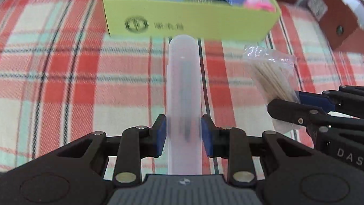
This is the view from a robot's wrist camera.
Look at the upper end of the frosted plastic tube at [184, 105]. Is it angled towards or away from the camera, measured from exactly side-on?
away

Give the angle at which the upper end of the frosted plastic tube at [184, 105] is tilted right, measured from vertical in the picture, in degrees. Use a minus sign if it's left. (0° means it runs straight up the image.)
0

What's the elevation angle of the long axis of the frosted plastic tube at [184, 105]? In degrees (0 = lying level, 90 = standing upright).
6 degrees

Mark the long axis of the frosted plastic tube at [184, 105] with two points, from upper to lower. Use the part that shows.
[184, 35] and [184, 174]

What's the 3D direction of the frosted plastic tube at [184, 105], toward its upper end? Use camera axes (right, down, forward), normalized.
[0.00, -0.98, 0.22]

